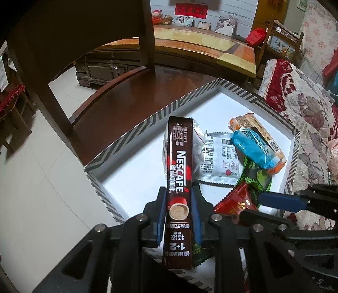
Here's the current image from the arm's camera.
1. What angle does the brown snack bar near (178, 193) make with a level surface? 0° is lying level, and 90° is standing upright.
8°
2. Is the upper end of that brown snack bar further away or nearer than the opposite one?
further away
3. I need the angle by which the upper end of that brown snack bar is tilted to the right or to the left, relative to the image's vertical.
2° right
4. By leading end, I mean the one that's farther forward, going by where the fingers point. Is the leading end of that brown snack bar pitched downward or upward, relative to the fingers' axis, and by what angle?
50° up
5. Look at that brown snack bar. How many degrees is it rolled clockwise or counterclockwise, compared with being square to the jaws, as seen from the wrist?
2° CW
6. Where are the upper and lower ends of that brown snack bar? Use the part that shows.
(180, 116) and (176, 269)
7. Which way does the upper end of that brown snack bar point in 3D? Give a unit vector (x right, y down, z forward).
(0.06, -0.88, 0.46)
